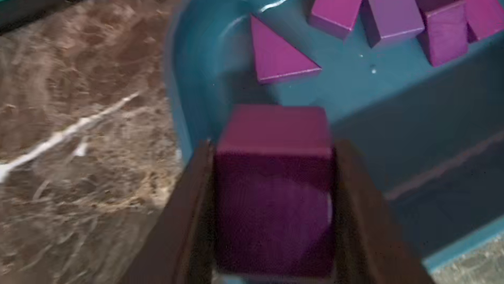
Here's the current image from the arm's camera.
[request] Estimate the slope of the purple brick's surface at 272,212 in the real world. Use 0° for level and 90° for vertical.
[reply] 20 deg
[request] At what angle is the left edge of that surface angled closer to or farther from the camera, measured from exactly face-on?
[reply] 4 deg farther
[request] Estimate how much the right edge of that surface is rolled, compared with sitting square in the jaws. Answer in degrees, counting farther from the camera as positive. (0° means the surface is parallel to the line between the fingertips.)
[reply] -3
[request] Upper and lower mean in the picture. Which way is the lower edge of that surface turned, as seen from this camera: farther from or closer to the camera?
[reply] farther
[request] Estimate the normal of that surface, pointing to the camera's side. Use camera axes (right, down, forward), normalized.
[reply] x=-0.12, y=0.37, z=-0.92
